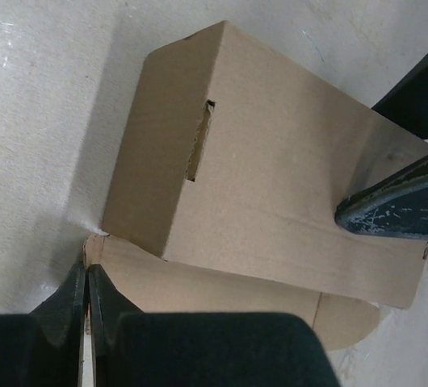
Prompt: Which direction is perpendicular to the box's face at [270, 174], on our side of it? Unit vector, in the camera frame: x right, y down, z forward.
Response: [0.68, 0.10, -0.73]

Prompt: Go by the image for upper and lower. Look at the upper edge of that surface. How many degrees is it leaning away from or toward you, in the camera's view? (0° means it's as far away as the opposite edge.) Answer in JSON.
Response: {"direction": "toward", "degrees": 5}

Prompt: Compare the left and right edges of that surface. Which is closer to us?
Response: the left edge

